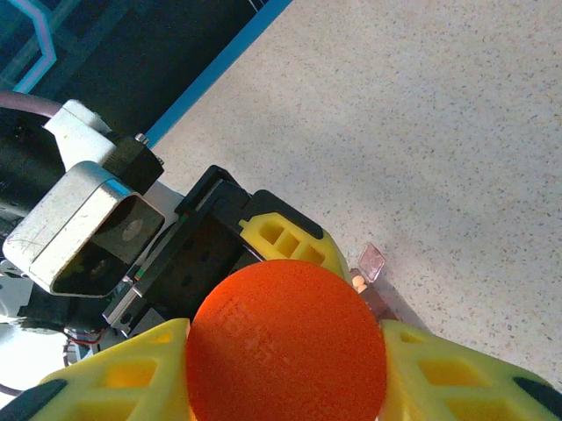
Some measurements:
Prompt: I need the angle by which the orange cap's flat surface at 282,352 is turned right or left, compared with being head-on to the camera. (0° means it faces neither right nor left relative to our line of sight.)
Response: 2 deg left

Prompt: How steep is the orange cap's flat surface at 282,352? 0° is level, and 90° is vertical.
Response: 27 deg

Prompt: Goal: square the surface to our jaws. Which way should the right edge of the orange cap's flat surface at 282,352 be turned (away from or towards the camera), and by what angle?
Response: turn it 1 deg away from the camera

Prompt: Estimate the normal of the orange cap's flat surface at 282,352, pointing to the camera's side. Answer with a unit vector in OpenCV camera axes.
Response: (-0.03, -0.35, -0.93)

